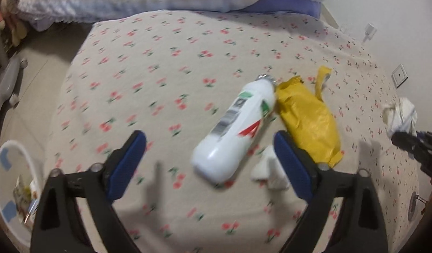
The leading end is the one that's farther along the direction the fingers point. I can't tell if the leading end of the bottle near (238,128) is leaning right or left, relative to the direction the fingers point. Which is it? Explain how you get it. Ends: upper (270,75); lower (203,178)
Axis, lower to upper (right, down, forward): x=0.55, y=-0.74, z=0.39
Fingers: x=-0.05, y=-0.48, z=0.88
Result: Right.
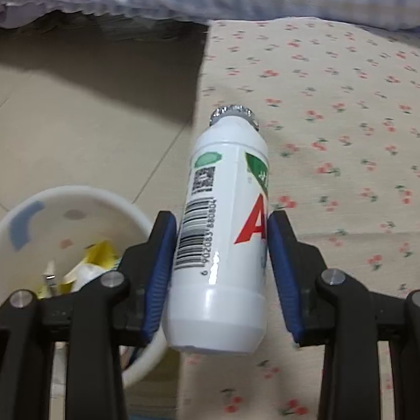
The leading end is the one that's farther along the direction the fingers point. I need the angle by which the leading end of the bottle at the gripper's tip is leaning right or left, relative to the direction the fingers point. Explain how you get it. Ends: upper (232,105); lower (212,354)
Axis, lower to upper (right, down, forward): x=0.09, y=-0.87, z=0.49
Fingers: x=0.02, y=-0.46, z=0.89
Result: Right by 5 degrees.
